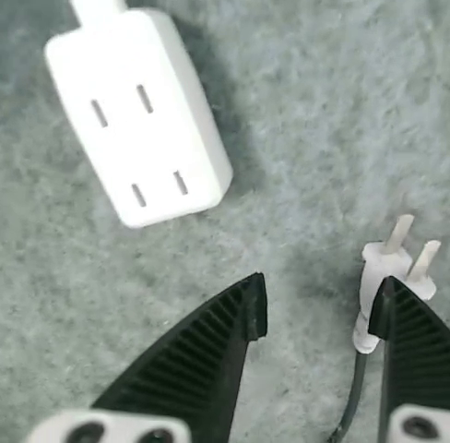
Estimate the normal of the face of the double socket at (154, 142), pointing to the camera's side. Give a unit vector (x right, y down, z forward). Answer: (-0.16, 0.41, -0.90)
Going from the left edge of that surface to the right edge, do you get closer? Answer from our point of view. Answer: yes
